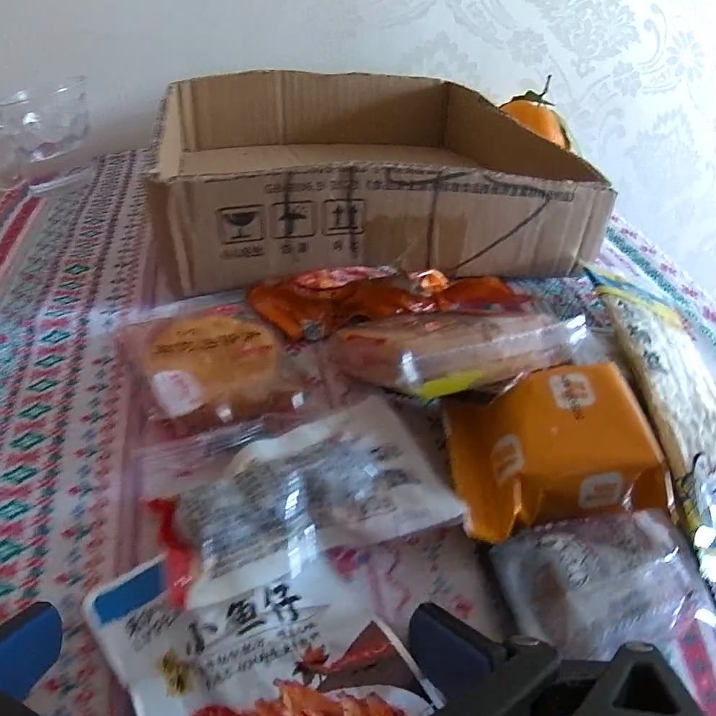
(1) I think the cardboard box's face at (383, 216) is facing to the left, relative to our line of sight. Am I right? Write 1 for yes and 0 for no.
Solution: 0
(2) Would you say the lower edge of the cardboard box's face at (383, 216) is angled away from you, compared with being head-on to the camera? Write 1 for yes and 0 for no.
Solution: 1
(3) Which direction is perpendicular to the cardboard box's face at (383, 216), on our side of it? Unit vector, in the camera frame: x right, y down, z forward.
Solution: (0.24, 0.65, -0.72)
